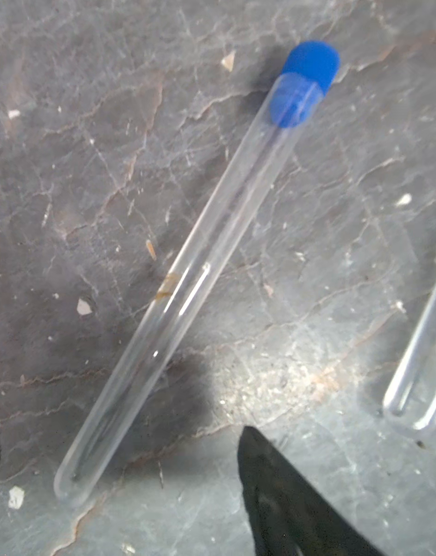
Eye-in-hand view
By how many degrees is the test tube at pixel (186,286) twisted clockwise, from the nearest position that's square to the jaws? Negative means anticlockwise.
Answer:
33
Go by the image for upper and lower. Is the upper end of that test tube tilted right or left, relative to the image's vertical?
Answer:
right
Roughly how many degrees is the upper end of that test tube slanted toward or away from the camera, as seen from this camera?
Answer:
1 deg away
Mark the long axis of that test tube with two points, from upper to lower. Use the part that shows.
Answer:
(325,43) and (62,501)
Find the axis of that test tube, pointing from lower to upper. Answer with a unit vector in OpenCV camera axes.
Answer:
(0.51, -0.86, 0.08)
